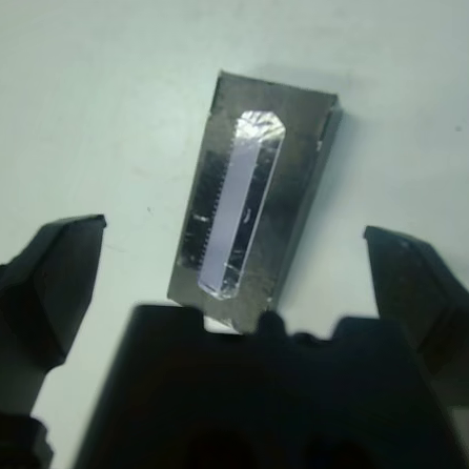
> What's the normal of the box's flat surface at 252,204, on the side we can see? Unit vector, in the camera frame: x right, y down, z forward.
[-0.39, 0.10, -0.92]
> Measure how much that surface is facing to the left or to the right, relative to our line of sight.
to the left by 19 degrees
